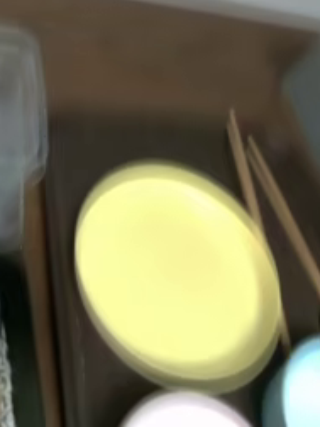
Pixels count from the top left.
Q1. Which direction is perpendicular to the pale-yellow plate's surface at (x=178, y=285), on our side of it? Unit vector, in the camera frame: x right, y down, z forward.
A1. (0.41, -0.47, -0.78)

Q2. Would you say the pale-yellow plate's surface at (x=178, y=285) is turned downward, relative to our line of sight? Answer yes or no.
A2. no

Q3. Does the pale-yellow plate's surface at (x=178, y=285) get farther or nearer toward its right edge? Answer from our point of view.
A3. farther

